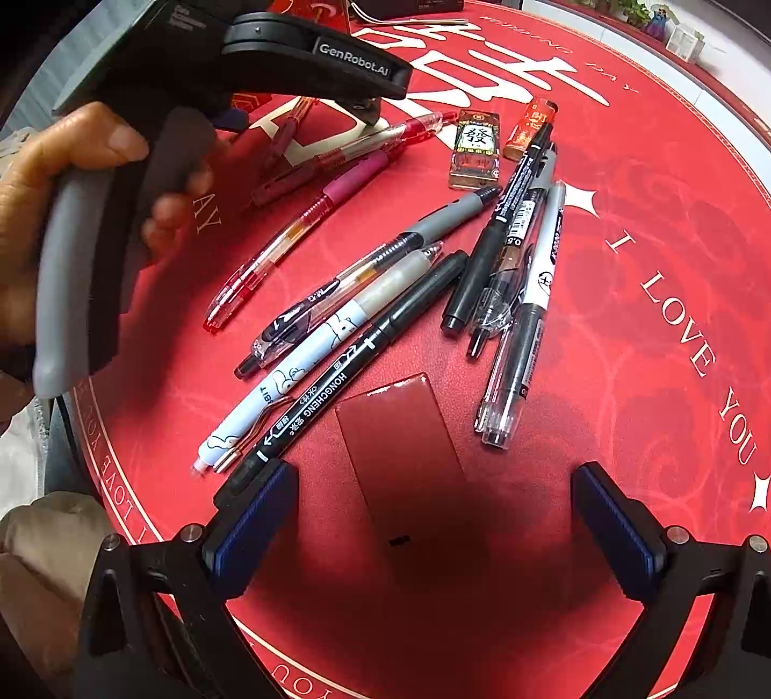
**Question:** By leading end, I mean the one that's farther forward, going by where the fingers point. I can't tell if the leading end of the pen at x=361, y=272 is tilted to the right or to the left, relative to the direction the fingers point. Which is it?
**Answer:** To the right

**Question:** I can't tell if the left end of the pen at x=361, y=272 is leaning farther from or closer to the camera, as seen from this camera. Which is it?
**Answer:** Closer to the camera

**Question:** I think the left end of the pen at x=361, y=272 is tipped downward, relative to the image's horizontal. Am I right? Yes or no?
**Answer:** Yes

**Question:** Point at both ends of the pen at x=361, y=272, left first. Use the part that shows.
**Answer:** x=234, y=373 and x=499, y=187

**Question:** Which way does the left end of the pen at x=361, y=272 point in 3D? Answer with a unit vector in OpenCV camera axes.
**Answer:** [-0.78, 0.61, -0.11]

